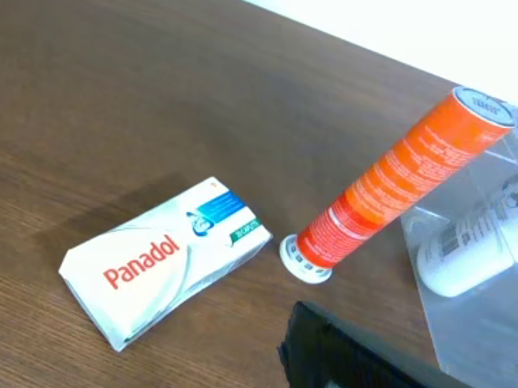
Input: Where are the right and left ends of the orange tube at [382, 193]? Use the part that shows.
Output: [495, 99] and [290, 270]
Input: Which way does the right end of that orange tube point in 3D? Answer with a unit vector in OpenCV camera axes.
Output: [0.49, -0.61, -0.63]
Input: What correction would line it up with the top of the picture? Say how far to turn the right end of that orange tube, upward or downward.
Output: turn it 40° down
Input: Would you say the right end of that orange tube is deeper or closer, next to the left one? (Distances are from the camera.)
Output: closer
